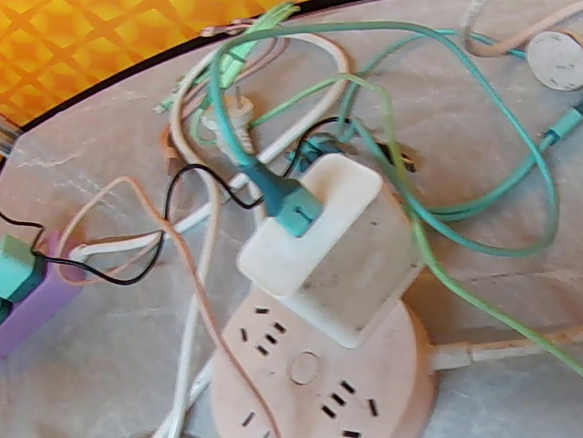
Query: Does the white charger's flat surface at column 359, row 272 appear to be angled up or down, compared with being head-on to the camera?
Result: Down
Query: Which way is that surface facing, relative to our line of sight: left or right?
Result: Right
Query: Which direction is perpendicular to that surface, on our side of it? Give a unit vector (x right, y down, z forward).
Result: [0.58, 0.38, -0.72]
